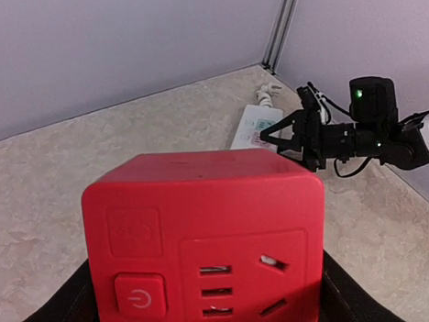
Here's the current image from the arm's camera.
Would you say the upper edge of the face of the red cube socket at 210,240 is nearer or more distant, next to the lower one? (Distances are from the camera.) nearer
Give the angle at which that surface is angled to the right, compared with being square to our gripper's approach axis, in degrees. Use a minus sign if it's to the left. 3
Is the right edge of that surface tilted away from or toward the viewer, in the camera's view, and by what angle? 3° away
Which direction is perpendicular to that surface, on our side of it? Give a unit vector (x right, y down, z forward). (0.07, 0.10, -0.99)
